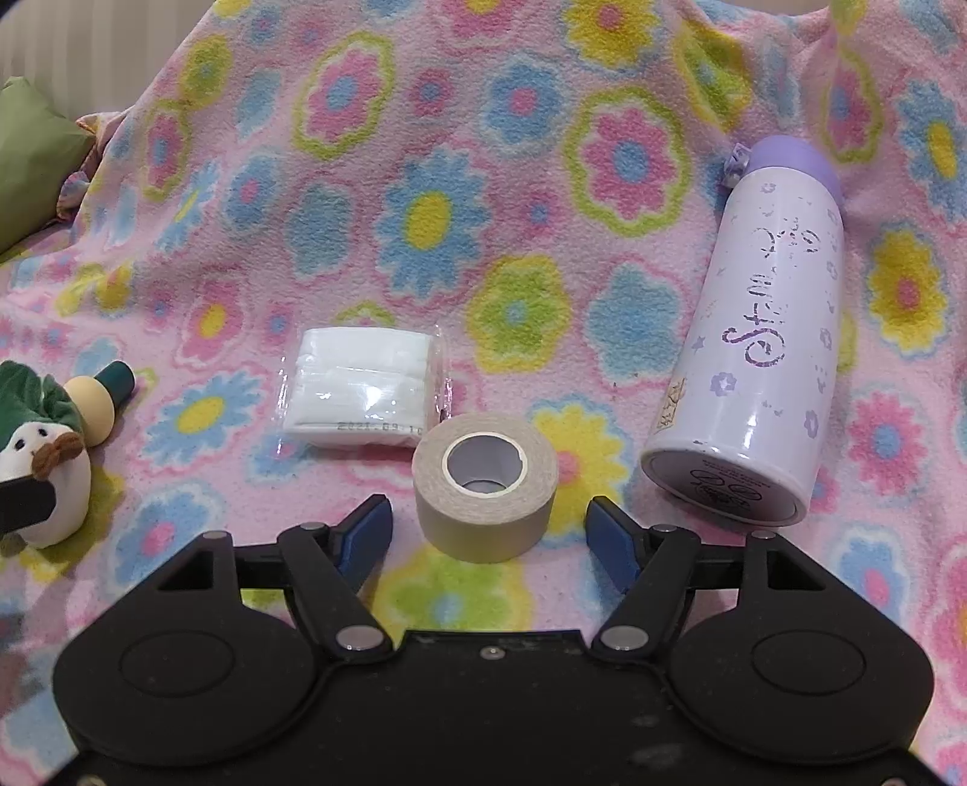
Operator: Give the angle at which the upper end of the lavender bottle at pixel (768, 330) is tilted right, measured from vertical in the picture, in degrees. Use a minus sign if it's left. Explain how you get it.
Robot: Ends: upper (789, 134); lower (714, 521)
Result: 11
